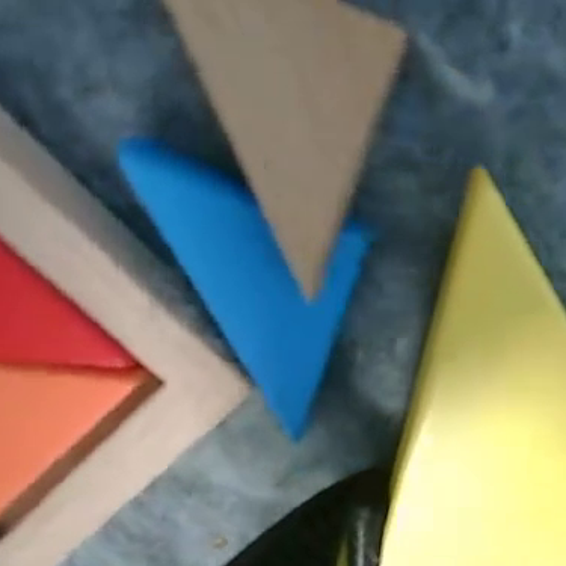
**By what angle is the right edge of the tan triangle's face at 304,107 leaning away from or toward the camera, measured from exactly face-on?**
toward by 2°

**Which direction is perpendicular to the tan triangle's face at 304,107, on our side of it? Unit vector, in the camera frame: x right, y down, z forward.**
x=-0.06, y=0.26, z=-0.96

